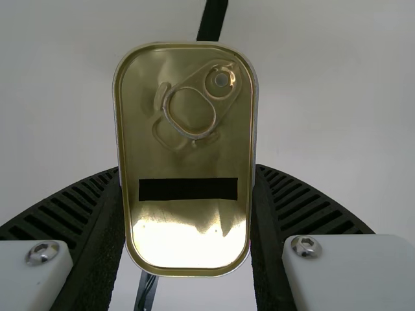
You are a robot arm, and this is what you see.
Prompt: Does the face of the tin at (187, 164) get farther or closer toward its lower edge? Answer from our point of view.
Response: farther

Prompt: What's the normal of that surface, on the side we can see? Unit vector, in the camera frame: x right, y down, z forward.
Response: [0.00, 0.19, -0.98]

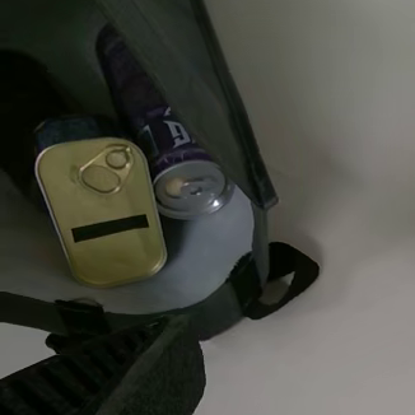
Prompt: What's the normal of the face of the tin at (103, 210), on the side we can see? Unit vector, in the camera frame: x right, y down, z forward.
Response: [0.24, 0.37, -0.90]

